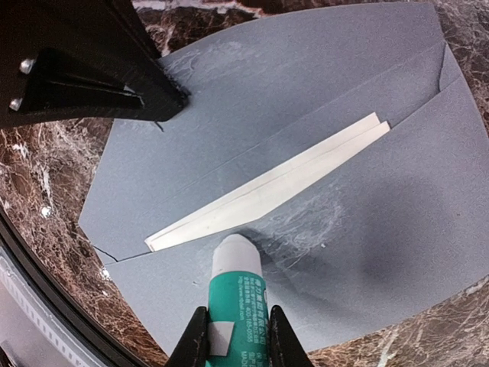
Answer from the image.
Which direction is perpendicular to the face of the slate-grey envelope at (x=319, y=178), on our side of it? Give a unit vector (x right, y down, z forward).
(-0.25, 0.22, -0.94)

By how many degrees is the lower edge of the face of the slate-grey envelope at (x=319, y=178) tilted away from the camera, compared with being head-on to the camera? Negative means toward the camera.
11

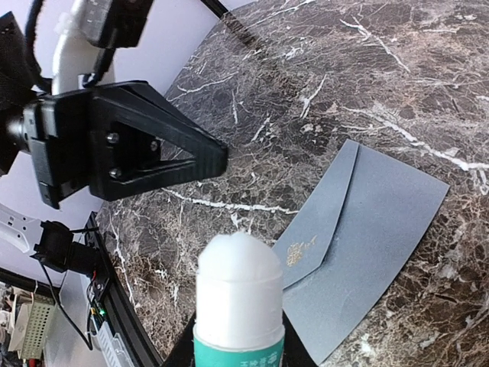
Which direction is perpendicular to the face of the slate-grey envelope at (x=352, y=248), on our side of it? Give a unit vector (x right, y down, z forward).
(-0.60, -0.42, -0.68)

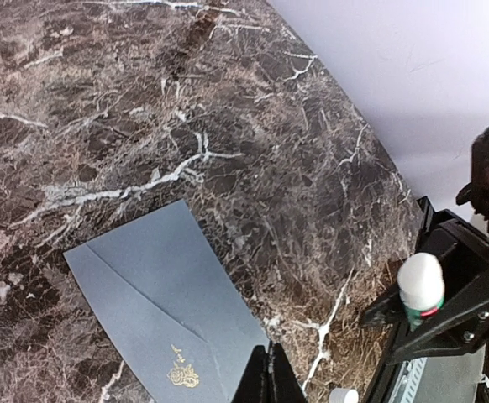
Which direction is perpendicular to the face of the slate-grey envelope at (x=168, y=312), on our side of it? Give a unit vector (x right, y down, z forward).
(0.53, -0.37, -0.76)

